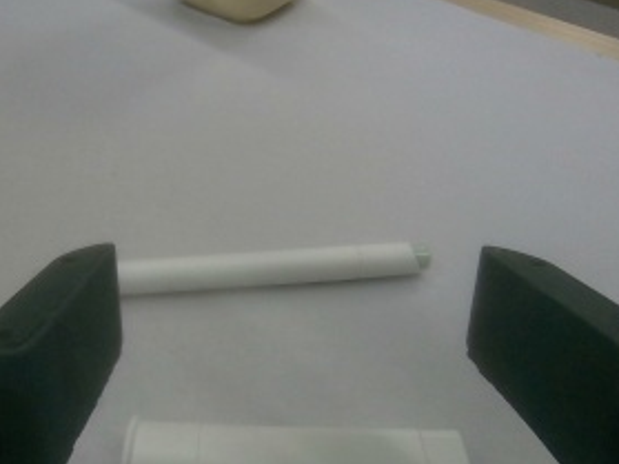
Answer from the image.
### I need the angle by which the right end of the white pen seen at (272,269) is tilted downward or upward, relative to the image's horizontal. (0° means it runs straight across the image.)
4° up.

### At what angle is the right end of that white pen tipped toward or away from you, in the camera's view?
7° away.

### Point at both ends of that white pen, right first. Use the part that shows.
(429,258) and (118,278)

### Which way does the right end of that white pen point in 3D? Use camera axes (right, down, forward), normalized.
x=0.98, y=-0.06, z=0.19

